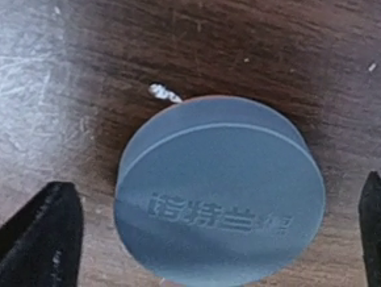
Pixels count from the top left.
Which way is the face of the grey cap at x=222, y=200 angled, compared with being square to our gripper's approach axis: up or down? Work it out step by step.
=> Normal (right, down, forward): x=0.03, y=0.45, z=-0.89
Fingers: x=0.05, y=-0.72, z=0.69
Result: up
